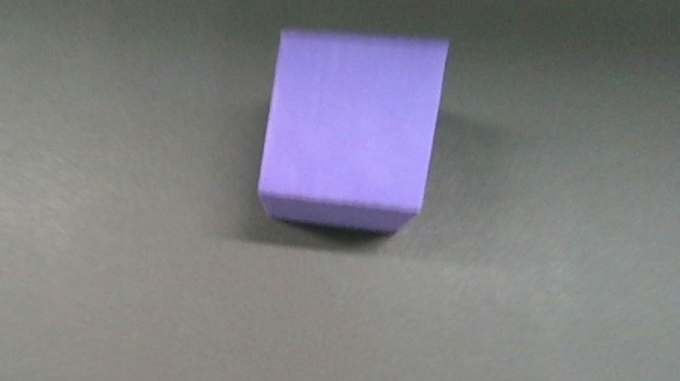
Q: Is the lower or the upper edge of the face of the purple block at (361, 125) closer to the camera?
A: the lower edge
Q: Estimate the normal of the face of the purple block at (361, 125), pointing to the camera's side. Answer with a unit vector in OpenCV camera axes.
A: x=0.02, y=-0.19, z=-0.98
